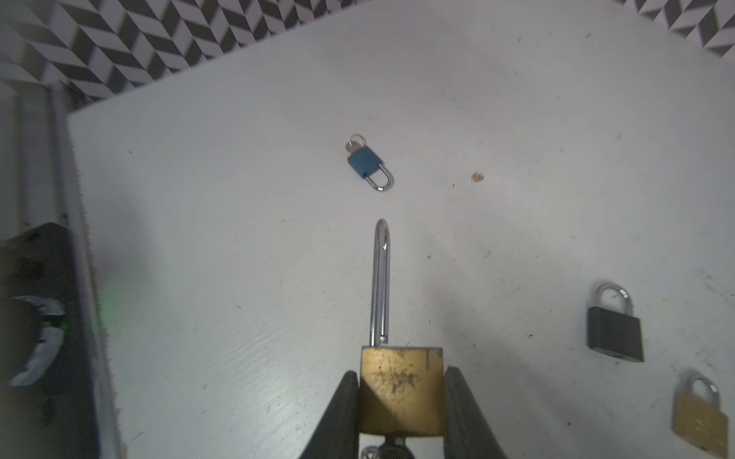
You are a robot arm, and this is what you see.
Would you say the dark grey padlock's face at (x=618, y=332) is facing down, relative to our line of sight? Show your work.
Normal (right, down, forward): [-0.09, -0.50, -0.86]
Result: no

